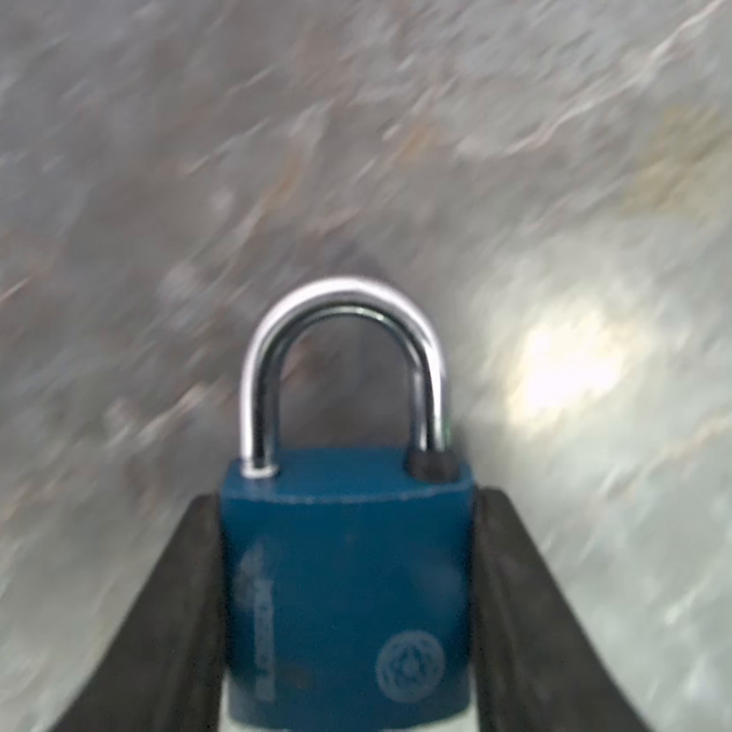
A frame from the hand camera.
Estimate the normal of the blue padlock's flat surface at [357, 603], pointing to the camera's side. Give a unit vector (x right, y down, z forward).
(0.11, 0.27, -0.96)
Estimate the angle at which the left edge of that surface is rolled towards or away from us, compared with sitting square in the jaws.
Towards by 3°
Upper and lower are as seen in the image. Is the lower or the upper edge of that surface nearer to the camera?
Upper
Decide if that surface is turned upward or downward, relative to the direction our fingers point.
Up
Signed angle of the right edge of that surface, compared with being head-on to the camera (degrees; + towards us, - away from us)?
-6
